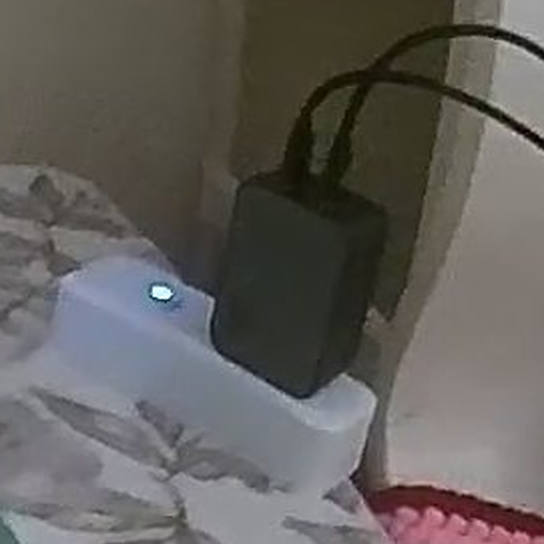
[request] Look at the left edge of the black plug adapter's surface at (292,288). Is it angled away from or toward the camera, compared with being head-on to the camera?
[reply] away
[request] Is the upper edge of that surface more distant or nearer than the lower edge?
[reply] nearer
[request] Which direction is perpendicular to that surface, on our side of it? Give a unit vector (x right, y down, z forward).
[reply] [-0.41, 0.28, -0.87]
